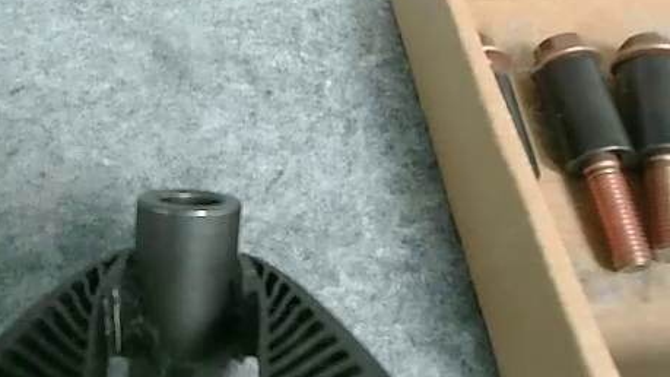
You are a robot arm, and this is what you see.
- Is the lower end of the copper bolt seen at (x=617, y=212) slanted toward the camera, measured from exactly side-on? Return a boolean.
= True
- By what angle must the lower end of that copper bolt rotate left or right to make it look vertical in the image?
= Turn it left by 19°
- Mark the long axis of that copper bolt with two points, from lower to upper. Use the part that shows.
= (x=637, y=270) and (x=597, y=155)
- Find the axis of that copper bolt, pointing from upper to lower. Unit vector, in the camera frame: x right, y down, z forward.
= x=0.10, y=0.90, z=-0.43
